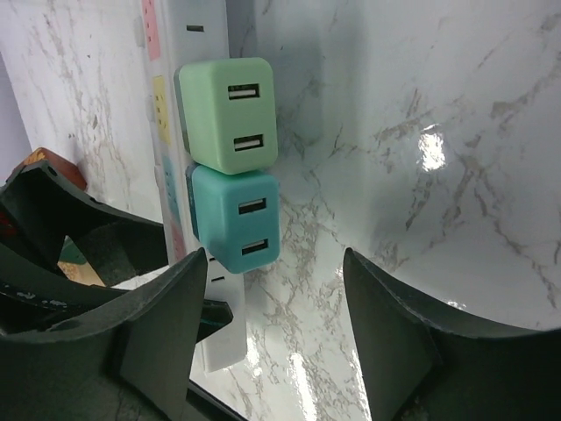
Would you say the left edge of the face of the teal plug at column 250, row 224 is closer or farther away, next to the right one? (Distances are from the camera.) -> Closer
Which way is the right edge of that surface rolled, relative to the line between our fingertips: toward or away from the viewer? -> Away from the viewer
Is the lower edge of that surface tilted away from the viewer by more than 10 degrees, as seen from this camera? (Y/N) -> Y
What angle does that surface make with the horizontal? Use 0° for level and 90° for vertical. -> 71 degrees
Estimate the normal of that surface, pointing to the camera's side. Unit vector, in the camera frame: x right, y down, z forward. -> [0.44, 0.33, -0.84]
